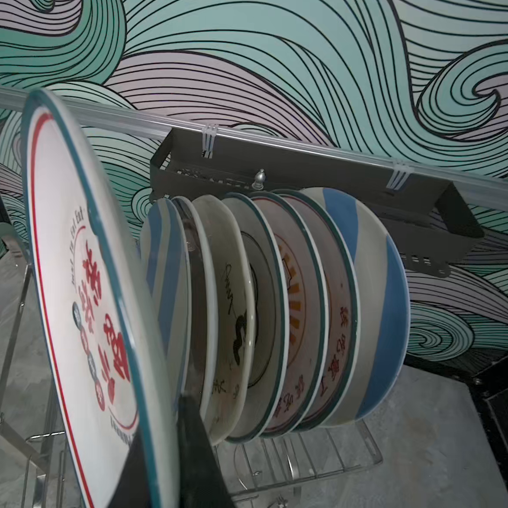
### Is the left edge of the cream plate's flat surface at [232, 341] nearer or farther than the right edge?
Farther

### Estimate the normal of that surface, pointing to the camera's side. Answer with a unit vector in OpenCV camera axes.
[-0.58, -0.08, -0.81]

